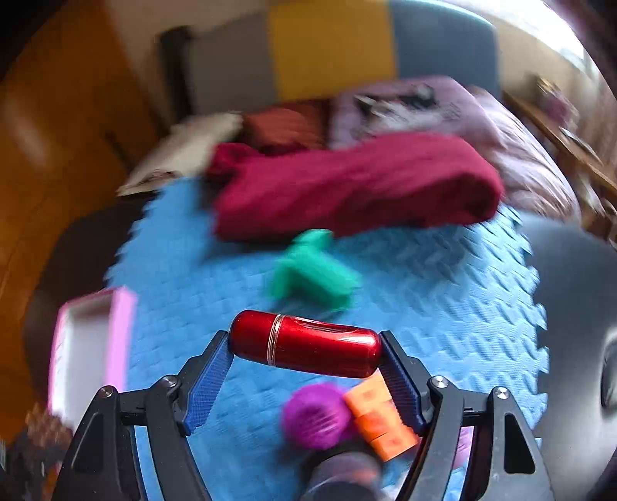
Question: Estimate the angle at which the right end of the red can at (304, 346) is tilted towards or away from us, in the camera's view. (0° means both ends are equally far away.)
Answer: 5° towards us

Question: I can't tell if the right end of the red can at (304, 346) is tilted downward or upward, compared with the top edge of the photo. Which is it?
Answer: downward

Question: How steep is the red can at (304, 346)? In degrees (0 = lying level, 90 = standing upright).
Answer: 7°

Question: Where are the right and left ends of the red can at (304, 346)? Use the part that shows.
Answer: (380, 358) and (230, 328)

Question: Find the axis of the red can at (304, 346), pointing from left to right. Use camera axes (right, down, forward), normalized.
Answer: x=0.98, y=0.15, z=-0.14

